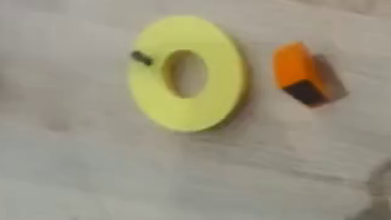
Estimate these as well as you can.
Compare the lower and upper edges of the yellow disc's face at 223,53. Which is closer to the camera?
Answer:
the lower edge
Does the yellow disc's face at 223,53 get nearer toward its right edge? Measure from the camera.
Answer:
yes
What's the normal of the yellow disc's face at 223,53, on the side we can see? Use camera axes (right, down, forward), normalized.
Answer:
[-0.42, -0.09, -0.90]
